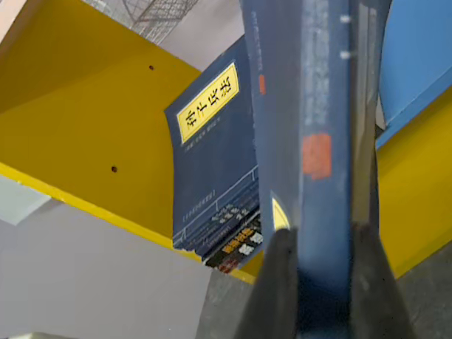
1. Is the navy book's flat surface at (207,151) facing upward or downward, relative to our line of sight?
up
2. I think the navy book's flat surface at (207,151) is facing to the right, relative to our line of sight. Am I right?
nope
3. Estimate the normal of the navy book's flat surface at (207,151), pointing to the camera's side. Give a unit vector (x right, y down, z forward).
x=-0.79, y=-0.16, z=-0.59
